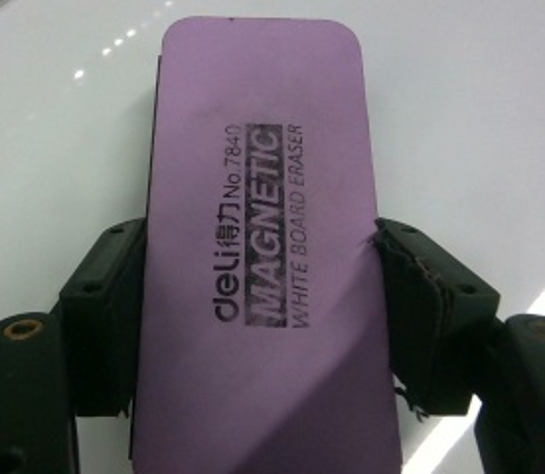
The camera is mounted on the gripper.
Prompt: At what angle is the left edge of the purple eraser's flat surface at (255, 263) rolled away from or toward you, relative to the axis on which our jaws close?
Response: toward by 1 degree

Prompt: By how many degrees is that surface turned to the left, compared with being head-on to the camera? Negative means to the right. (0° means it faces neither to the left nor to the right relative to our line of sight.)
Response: -6

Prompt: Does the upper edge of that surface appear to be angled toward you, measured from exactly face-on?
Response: no

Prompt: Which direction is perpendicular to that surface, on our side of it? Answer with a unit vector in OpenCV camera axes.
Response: x=0.14, y=-0.26, z=-0.95

